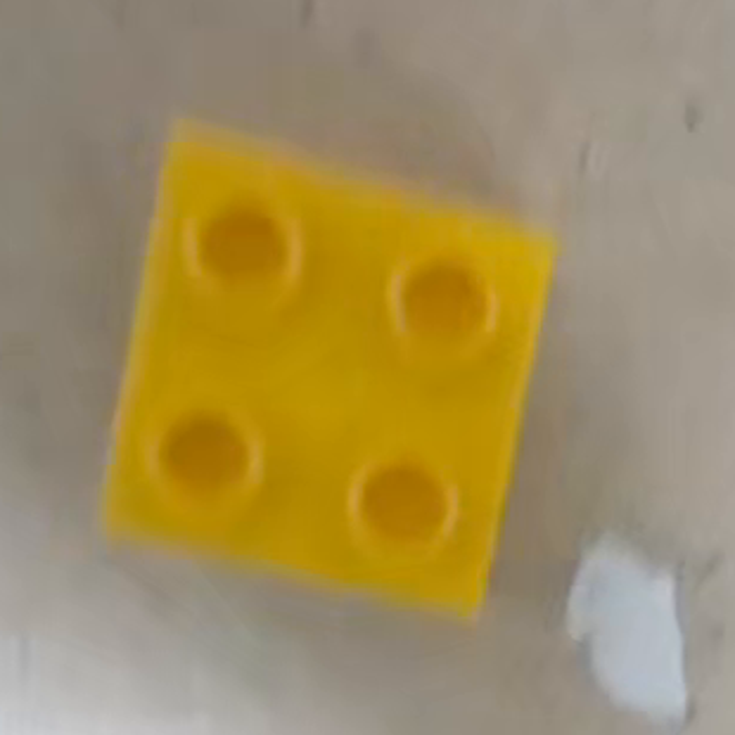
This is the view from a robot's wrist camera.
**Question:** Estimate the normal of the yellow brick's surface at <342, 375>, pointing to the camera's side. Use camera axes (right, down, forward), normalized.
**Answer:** (-0.05, -0.02, -1.00)

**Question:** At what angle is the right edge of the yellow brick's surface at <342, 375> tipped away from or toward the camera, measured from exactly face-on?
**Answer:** toward by 4 degrees

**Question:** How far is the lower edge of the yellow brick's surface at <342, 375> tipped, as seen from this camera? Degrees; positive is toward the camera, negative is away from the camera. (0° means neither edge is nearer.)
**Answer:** 1

